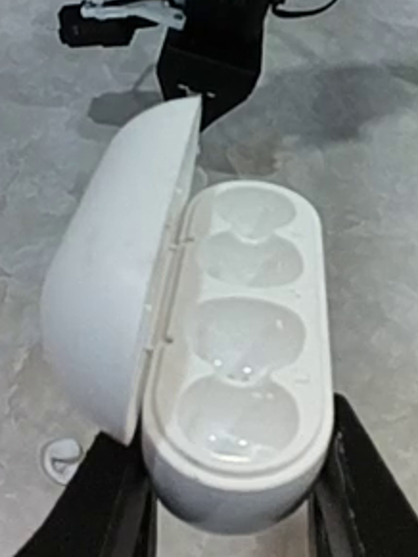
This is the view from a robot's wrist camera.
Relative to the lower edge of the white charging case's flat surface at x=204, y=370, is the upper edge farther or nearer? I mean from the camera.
Farther.
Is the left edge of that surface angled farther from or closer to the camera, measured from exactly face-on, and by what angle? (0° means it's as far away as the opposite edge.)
Closer by 6 deg.
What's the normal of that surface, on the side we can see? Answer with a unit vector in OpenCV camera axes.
x=0.10, y=-0.60, z=-0.80
